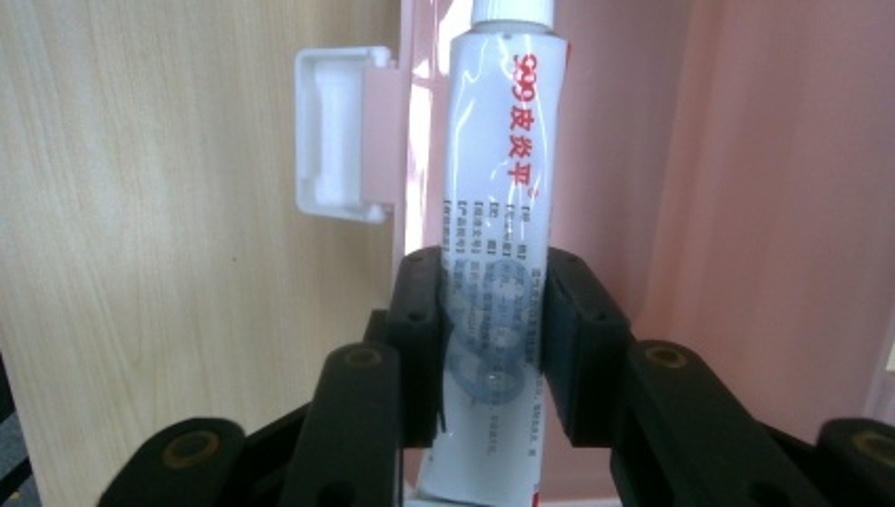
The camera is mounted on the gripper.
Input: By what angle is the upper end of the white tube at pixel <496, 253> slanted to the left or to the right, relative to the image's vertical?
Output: 1 degree right
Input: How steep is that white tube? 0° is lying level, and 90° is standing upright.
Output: 1 degree
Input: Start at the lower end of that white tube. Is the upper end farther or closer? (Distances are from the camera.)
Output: closer
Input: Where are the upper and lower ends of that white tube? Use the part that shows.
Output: <501, 0> and <490, 504>
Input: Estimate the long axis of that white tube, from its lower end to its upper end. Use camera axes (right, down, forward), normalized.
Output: x=-0.01, y=-0.96, z=-0.28
